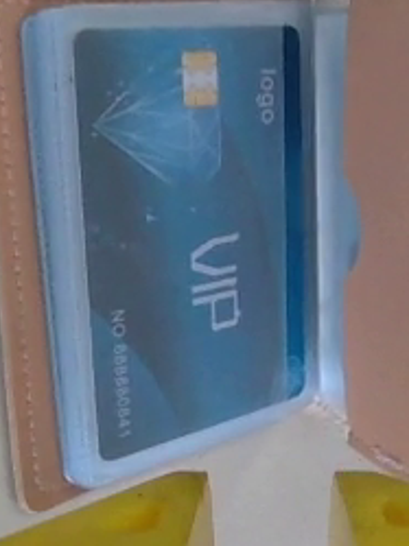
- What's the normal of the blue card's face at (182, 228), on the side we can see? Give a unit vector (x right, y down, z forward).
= x=0.52, y=0.20, z=-0.83
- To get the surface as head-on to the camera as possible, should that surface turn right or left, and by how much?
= turn it 30 degrees left
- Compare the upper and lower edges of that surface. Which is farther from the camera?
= the lower edge
